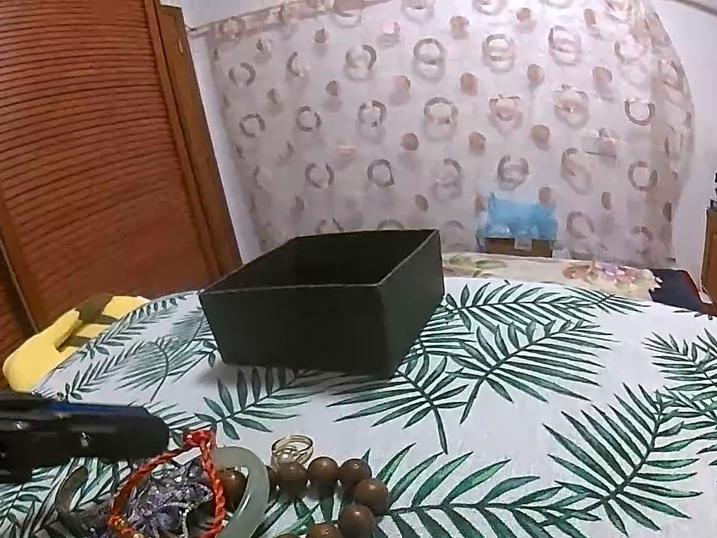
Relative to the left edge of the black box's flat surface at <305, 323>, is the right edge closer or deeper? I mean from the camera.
closer
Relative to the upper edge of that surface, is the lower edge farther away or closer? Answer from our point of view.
farther away
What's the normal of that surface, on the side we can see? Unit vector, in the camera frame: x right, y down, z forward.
(-0.39, 0.35, -0.85)
